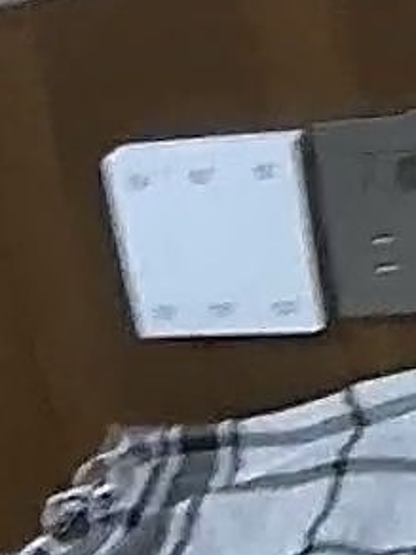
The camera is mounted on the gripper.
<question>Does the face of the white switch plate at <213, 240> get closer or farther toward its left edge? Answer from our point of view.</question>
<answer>farther</answer>
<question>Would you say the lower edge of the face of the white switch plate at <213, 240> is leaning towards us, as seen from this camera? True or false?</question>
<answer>false</answer>
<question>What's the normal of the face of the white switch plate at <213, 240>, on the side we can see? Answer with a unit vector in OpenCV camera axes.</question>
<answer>(-0.34, 0.41, -0.84)</answer>
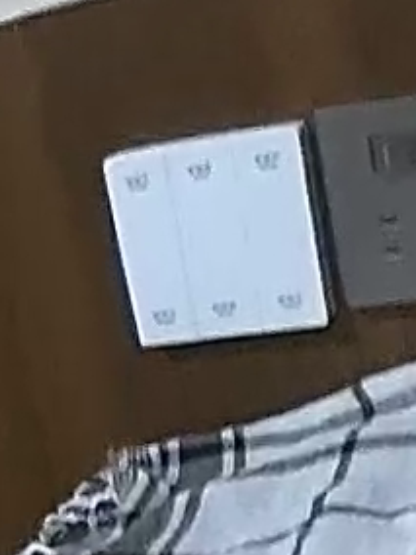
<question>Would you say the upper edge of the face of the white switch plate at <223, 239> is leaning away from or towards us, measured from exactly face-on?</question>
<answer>towards</answer>
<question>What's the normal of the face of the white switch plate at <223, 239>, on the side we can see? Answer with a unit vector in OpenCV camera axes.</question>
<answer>(-0.34, 0.29, -0.89)</answer>
